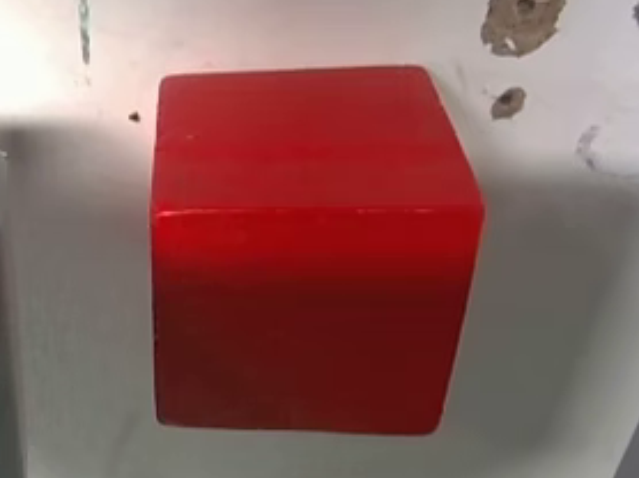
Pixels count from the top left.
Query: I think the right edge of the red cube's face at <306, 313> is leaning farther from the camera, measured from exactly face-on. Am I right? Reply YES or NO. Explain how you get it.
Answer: Normal (right, down, forward): x=0.14, y=0.51, z=-0.85
Result: YES
